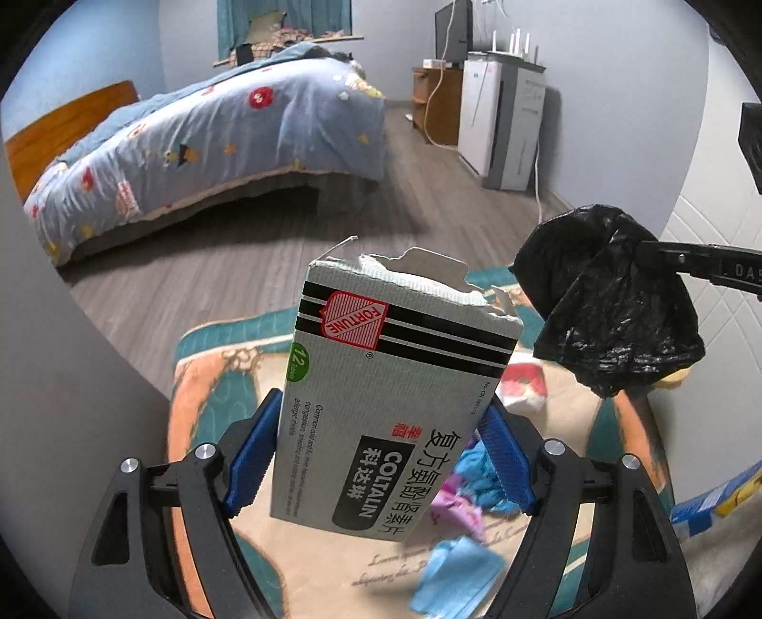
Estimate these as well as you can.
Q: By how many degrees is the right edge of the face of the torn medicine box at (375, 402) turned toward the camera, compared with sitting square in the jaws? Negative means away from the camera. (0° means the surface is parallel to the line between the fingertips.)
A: -2
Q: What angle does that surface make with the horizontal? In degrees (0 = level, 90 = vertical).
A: 56°.
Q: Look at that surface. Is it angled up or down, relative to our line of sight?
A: Down.
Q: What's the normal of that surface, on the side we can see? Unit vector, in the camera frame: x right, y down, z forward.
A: (0.04, 0.24, -0.97)
